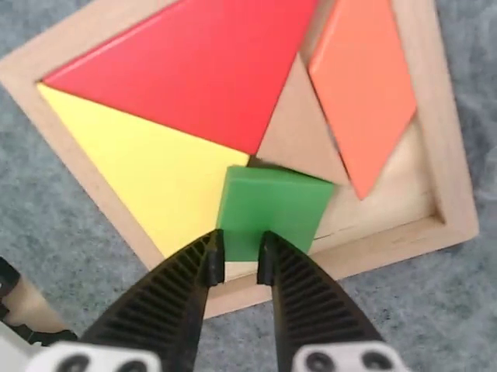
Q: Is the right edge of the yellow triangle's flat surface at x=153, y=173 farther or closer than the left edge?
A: closer
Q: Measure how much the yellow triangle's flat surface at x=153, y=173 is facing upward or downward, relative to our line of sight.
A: downward by 28 degrees
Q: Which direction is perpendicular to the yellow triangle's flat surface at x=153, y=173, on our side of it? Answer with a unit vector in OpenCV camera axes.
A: x=-0.07, y=0.48, z=-0.87
